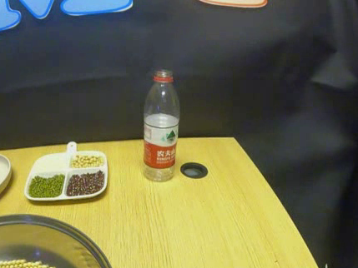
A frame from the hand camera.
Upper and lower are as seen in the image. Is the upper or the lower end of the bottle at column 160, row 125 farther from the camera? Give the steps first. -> Ends: lower column 156, row 181; upper column 162, row 69
Axis, upper to lower (right, down, forward): (-0.09, 0.96, 0.27)
Result: the lower end
